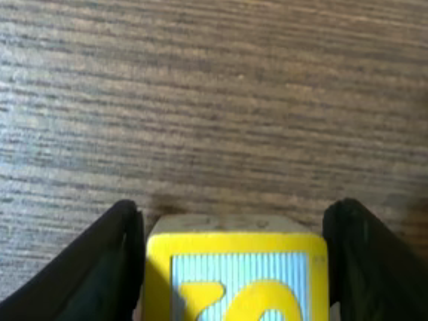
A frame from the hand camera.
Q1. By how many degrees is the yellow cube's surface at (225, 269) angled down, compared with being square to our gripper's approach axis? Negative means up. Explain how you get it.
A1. Normal (right, down, forward): x=0.01, y=0.02, z=-1.00
Fingers: x=0.05, y=-0.62, z=0.78
Result: -37

